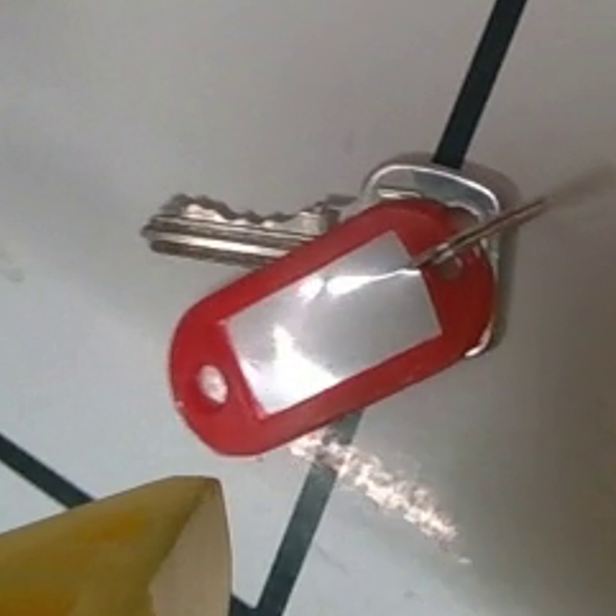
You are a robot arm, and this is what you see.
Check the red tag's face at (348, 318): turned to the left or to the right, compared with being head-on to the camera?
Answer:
To the left
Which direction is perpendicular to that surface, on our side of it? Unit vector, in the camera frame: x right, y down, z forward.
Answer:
(-0.49, 0.10, -0.86)
